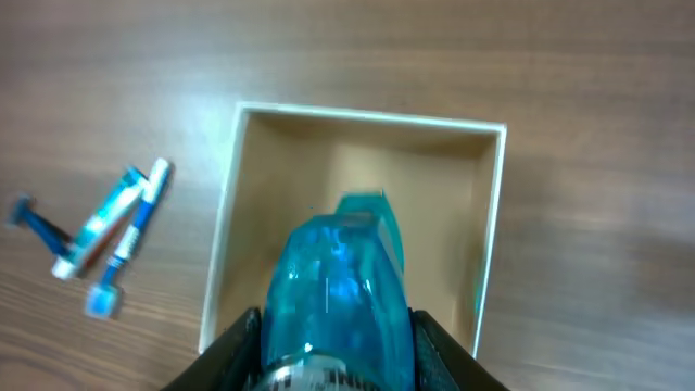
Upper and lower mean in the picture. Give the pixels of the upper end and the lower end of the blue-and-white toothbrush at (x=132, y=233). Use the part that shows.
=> (x=169, y=161) and (x=90, y=316)
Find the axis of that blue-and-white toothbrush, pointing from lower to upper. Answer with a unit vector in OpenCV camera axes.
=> (0.50, -0.86, -0.10)
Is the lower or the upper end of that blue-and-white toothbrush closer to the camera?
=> upper
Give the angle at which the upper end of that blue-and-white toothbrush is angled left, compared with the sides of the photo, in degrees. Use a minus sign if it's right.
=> -27
